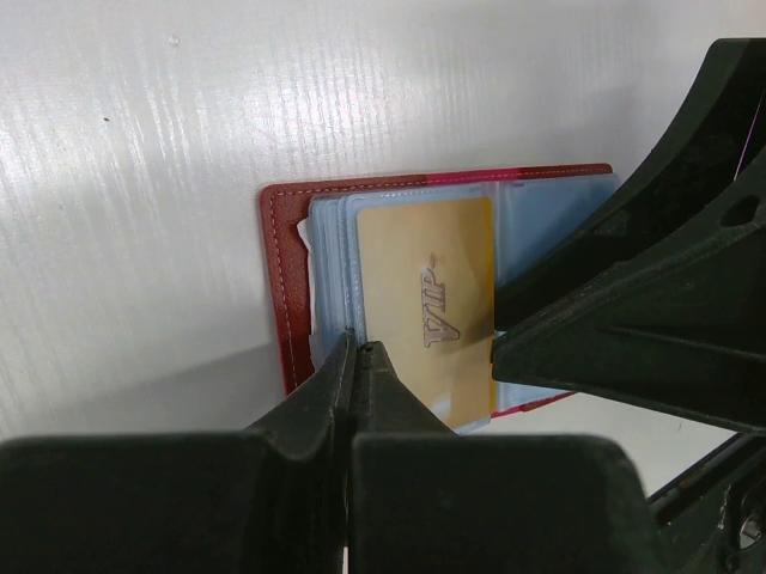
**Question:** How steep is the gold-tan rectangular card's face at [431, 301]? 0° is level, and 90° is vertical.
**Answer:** 2 degrees

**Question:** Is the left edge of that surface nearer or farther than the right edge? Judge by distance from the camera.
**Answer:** Nearer

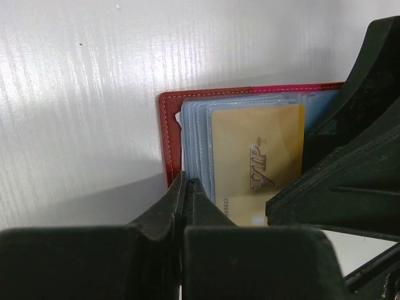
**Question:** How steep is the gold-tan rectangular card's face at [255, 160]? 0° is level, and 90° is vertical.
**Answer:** 25 degrees

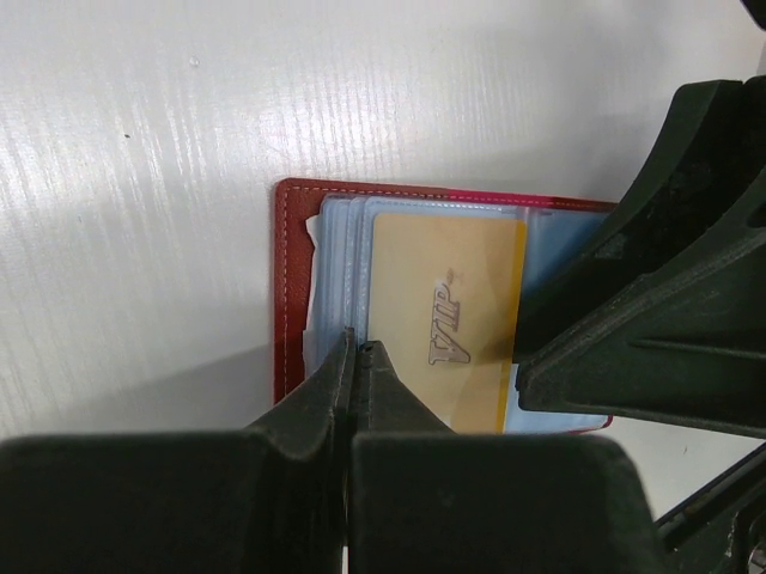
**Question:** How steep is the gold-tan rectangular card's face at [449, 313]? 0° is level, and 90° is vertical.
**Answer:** 10 degrees

